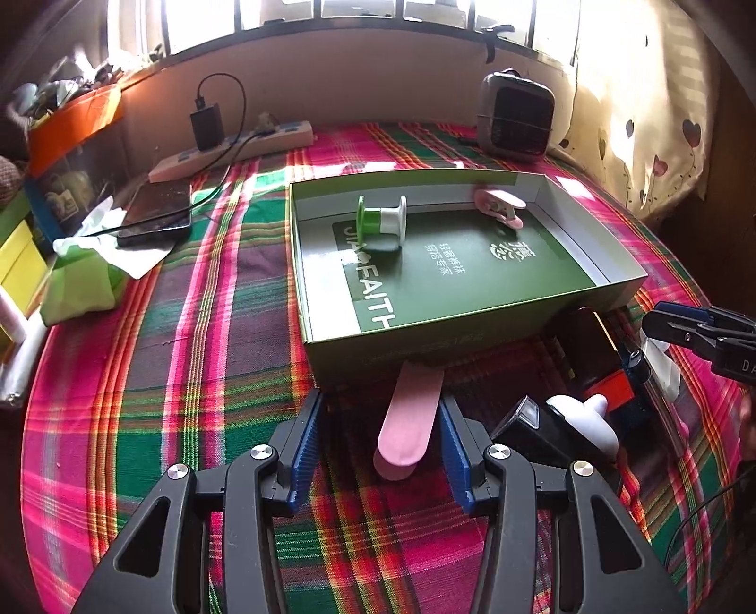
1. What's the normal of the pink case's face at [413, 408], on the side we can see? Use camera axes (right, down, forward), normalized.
[0.03, -0.76, -0.64]
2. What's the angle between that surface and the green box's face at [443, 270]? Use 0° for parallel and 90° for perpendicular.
9°
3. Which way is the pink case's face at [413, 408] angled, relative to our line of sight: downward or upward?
up
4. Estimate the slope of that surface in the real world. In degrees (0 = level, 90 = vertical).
9°
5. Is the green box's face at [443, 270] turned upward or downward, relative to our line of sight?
up
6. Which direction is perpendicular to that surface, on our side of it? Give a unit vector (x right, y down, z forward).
[0.03, -0.65, -0.76]
